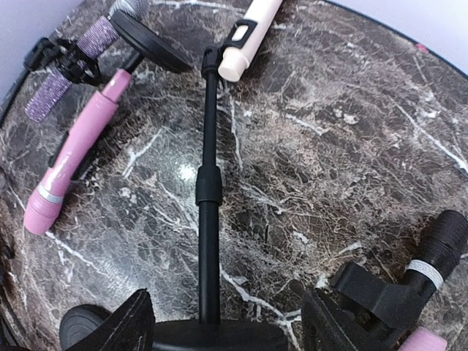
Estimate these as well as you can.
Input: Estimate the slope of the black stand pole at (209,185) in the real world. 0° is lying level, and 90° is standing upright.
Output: 9°.
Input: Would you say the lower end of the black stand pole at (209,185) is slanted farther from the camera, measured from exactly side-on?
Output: No.
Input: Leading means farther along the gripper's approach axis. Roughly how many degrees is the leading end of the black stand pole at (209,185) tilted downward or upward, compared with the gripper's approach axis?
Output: 40° up.
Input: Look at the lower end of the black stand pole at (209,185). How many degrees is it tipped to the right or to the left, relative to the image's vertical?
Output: 1° left.
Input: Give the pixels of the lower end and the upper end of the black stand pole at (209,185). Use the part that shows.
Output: (208,324) and (213,47)
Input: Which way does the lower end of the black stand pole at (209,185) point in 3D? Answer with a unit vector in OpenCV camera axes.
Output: [0.02, 0.91, -0.42]
